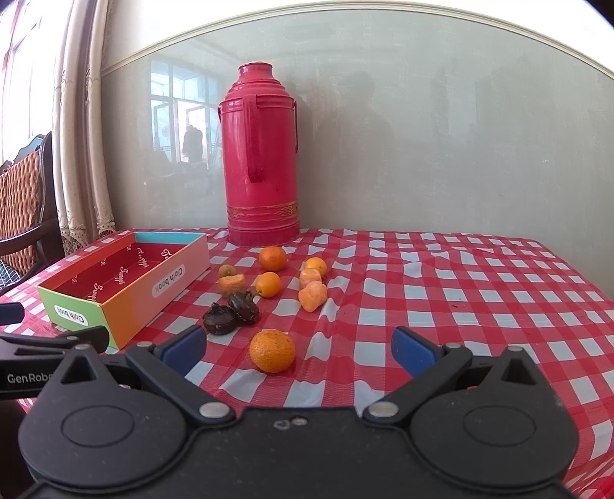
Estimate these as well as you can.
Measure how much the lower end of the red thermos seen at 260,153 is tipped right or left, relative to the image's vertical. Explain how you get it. Ends: lower 267,246; upper 255,62
Result: right by 4 deg
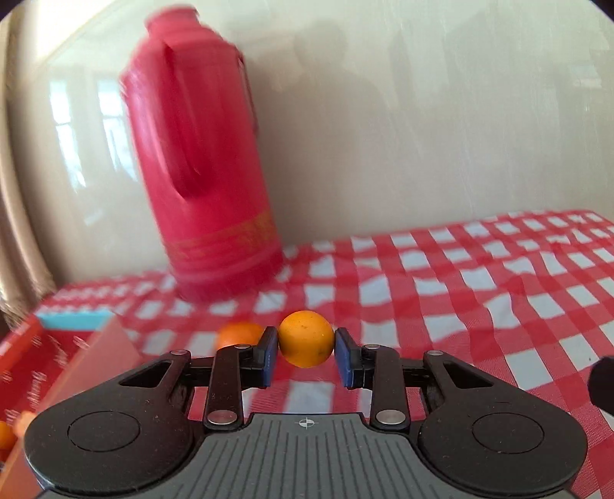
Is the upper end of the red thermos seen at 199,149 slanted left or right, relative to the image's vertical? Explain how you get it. Ends: upper 177,5; lower 239,295
Result: left
